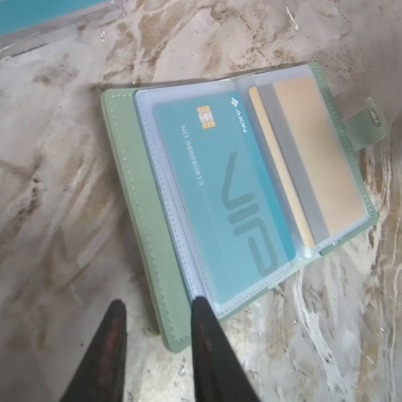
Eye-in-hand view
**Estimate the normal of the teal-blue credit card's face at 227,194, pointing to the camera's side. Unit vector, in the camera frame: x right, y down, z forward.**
[0.52, -0.14, -0.84]

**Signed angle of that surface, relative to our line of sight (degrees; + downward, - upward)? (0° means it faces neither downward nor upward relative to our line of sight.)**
-11

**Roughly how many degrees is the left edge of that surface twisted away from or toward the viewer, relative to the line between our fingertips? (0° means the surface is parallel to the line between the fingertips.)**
23 degrees toward

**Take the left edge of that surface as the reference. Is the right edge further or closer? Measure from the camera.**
further

